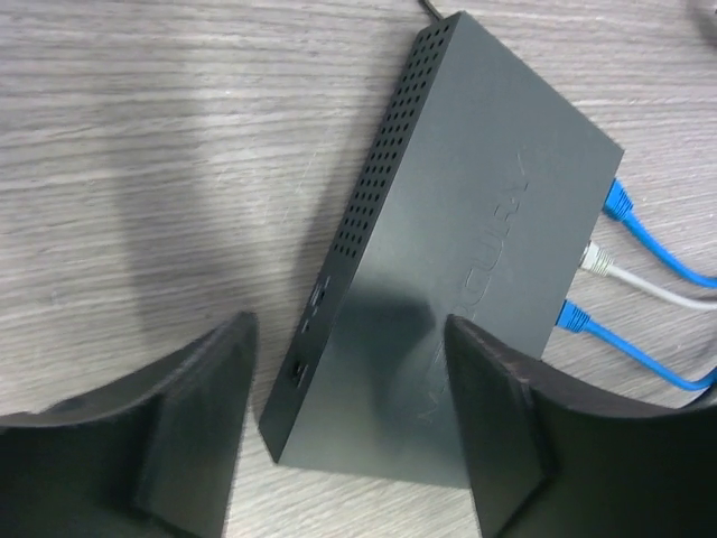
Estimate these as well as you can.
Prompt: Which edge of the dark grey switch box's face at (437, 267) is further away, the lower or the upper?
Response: Lower

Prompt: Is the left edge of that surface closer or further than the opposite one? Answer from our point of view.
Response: Closer

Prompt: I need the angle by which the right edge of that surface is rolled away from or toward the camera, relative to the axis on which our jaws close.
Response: Away by 25 deg

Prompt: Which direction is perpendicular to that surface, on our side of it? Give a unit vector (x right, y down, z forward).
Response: (0.43, 0.19, -0.88)

